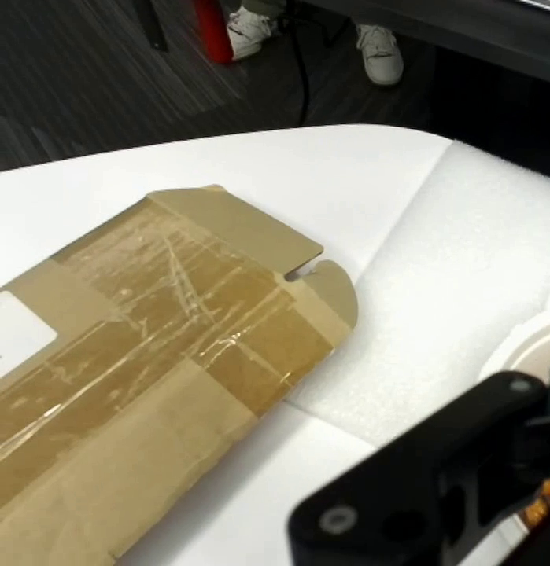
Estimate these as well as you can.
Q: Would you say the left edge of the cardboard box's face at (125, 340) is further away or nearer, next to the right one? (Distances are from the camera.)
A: Further away
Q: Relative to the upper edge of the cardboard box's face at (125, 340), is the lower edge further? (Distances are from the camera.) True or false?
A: False
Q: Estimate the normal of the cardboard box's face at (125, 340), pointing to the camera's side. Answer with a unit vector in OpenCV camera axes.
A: (-0.30, -0.62, -0.72)
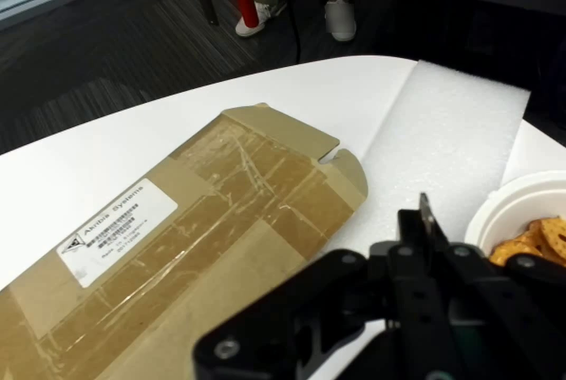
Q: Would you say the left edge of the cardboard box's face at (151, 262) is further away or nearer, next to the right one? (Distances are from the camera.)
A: Further away
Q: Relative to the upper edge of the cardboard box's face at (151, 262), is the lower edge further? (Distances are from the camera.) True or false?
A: False
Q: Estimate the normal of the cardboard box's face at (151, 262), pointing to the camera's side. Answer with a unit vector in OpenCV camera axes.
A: (-0.31, -0.59, -0.75)
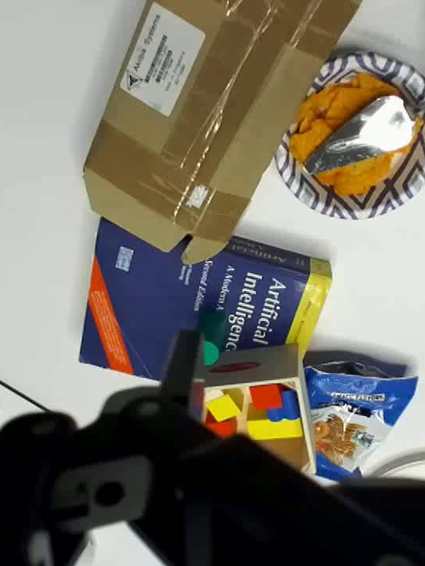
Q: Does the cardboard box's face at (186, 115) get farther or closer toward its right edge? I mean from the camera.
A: Closer
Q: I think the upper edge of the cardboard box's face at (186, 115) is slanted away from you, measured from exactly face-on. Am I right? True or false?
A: False
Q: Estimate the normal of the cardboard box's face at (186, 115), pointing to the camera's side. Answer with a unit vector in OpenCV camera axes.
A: (-0.30, 0.40, -0.86)
